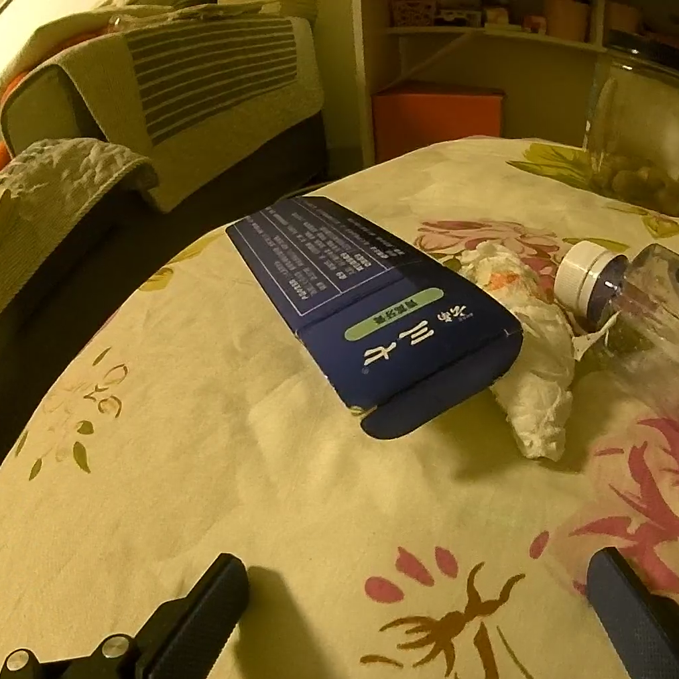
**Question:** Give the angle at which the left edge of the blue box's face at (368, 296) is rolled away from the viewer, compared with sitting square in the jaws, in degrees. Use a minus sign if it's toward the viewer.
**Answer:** 6

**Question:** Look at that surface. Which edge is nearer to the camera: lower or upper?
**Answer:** the lower edge

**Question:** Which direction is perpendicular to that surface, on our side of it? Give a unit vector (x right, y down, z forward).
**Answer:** (-0.25, -0.71, -0.66)

